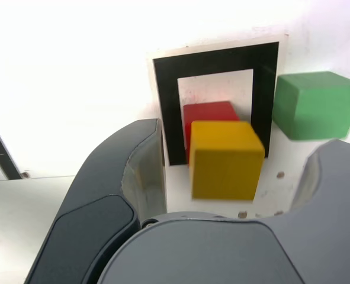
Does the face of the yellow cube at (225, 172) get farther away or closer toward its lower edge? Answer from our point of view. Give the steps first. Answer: Normal (right, down, forward): x=-0.02, y=0.47, z=-0.88
Result: Farther away
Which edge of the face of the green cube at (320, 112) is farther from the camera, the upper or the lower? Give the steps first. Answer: Normal (right, down, forward): x=-0.04, y=0.48, z=-0.88
Result: Lower
